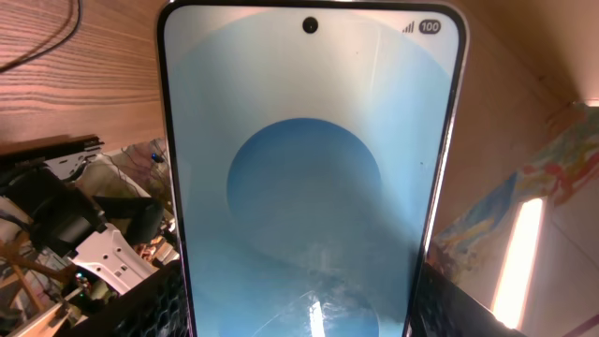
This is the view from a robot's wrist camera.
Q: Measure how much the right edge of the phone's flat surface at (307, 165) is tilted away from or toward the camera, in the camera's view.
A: 1° toward the camera
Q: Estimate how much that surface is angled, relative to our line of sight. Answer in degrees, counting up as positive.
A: -17
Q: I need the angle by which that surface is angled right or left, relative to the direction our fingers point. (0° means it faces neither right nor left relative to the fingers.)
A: 2° left
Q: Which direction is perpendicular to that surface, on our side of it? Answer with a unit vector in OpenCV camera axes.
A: (-0.03, 0.31, -0.95)
